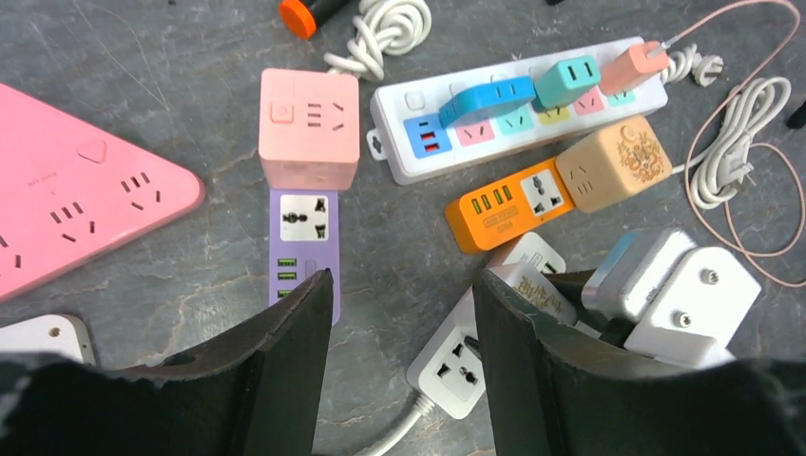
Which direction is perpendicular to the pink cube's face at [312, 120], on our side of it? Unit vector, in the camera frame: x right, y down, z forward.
[0.24, -0.17, -0.96]
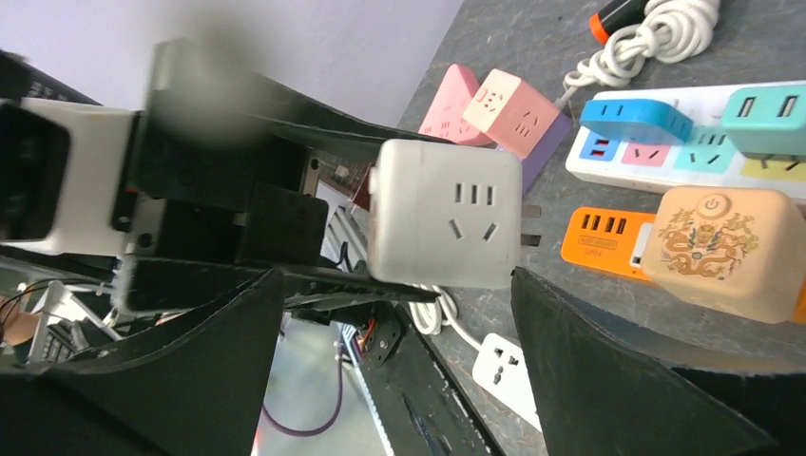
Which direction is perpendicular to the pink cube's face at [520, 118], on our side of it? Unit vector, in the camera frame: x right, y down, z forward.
[0.28, 0.51, -0.81]
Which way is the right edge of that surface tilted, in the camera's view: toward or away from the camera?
Away.
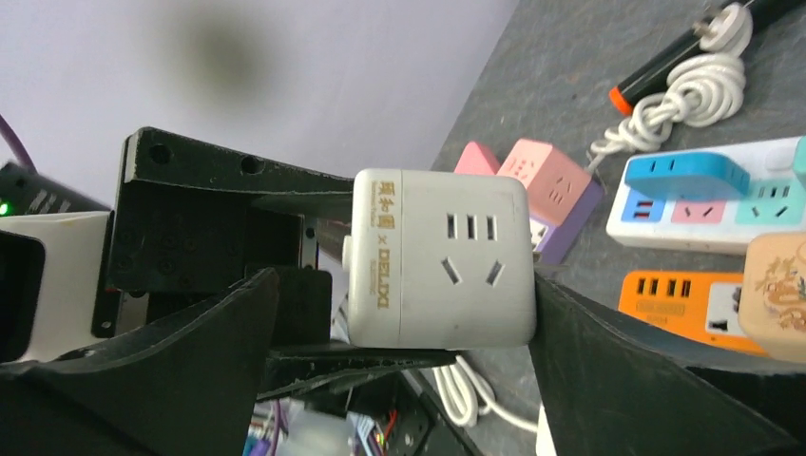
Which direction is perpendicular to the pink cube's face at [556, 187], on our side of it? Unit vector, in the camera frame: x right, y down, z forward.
[0.30, 0.32, -0.90]
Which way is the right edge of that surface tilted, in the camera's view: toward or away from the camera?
Away.
